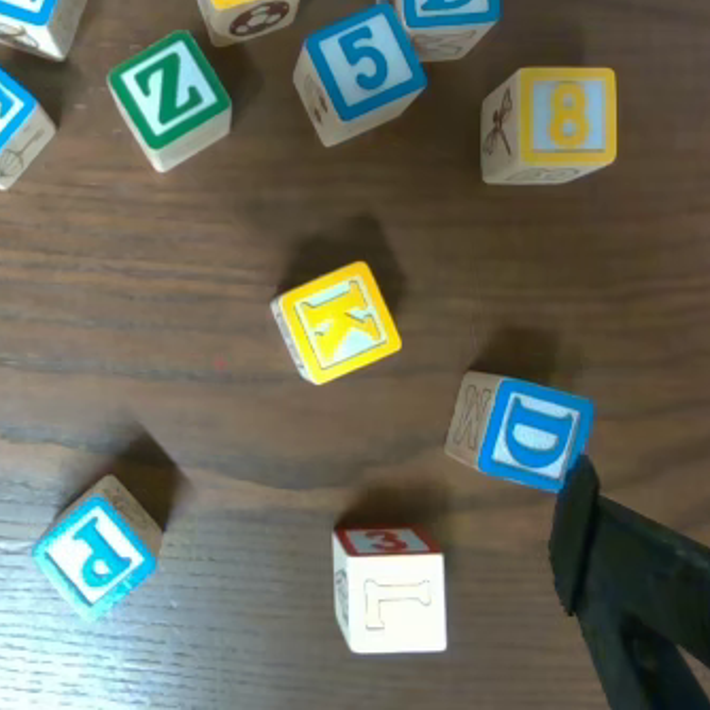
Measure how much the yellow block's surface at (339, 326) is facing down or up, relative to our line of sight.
0 degrees
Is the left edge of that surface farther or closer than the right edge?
closer
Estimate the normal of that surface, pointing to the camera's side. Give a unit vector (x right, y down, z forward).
(0.20, 0.04, -0.98)
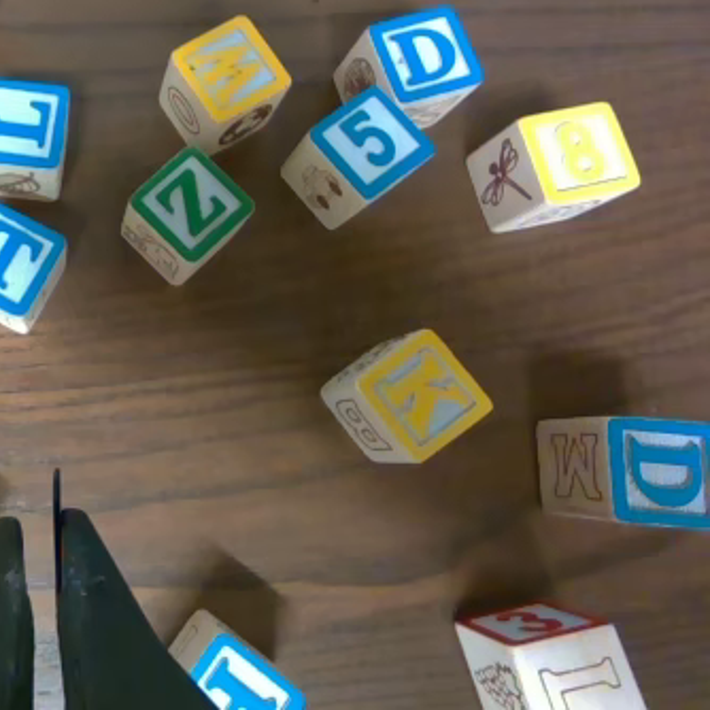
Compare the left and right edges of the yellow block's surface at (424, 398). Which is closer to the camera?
the left edge
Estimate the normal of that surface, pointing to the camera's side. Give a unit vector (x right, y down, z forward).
(0.38, -0.15, -0.91)
